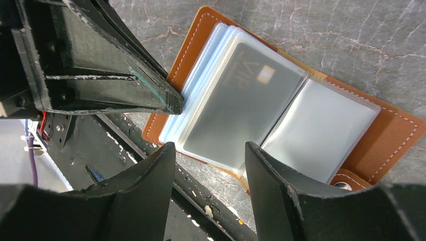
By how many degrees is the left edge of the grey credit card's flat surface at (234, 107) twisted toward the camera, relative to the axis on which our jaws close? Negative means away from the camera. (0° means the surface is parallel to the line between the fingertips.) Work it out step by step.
Normal (right, down, forward): [0.04, 0.41, -0.91]
Line between the fingertips: [1.00, 0.00, 0.00]
Result: 2
